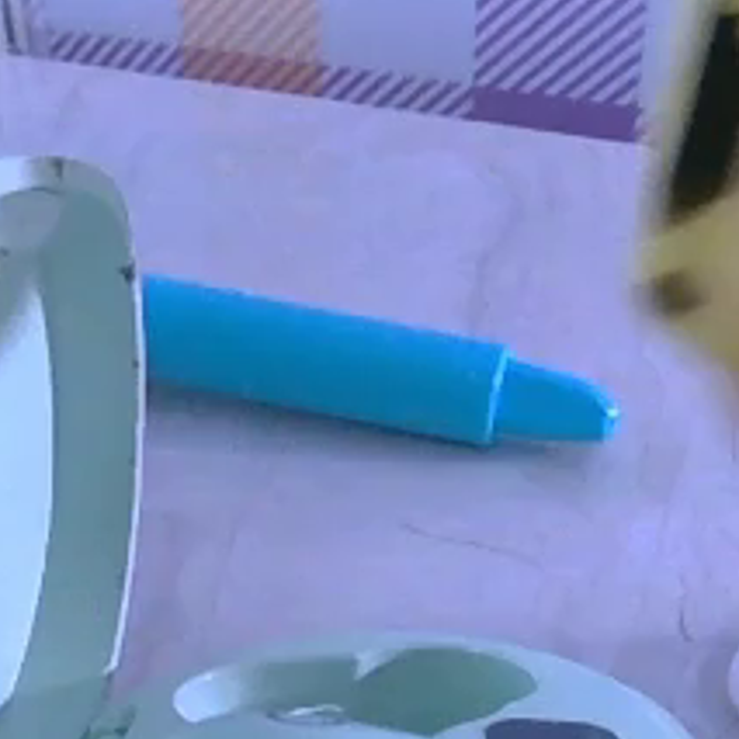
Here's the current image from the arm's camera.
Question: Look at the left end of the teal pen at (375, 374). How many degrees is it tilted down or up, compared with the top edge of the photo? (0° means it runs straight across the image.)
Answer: 11° up.

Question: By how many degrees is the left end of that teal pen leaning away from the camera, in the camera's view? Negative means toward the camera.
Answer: 13

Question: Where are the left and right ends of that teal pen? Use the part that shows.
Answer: (135, 328) and (616, 420)

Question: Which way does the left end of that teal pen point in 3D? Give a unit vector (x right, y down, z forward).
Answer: [-0.96, -0.18, 0.23]

